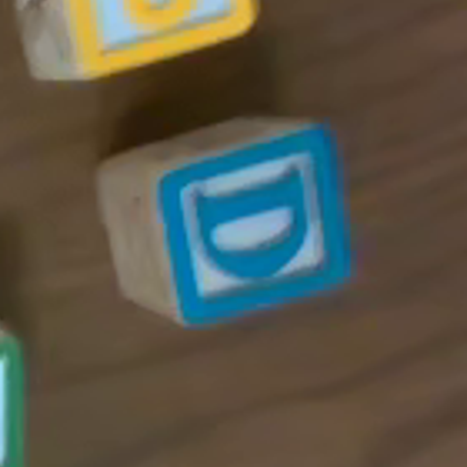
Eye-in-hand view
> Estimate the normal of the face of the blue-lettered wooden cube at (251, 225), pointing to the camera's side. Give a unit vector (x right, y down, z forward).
x=0.37, y=0.15, z=-0.92
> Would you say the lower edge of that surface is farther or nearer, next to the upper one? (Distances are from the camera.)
Farther.
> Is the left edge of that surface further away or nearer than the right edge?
Nearer.
